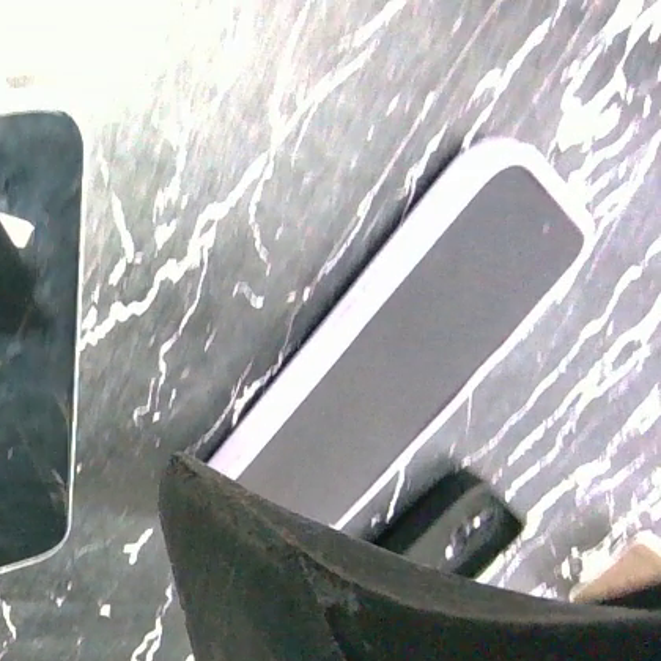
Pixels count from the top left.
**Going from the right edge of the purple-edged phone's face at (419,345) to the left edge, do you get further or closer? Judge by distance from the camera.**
closer

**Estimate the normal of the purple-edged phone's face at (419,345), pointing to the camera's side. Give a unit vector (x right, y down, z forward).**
[0.64, 0.47, -0.60]

